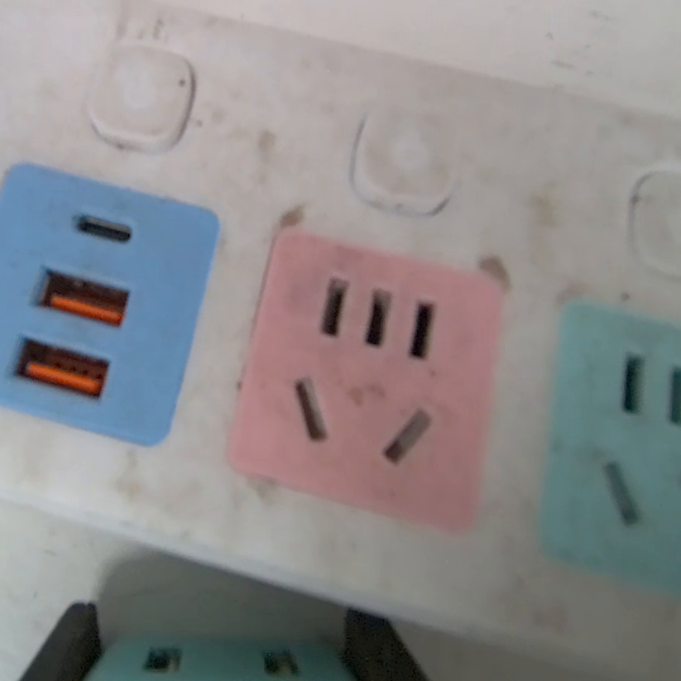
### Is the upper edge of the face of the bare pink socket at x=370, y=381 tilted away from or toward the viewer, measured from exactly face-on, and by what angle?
away by 8 deg

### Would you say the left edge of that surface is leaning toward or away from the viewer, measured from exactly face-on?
toward

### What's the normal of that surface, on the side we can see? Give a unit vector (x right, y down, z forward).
(0.19, -0.19, -0.96)

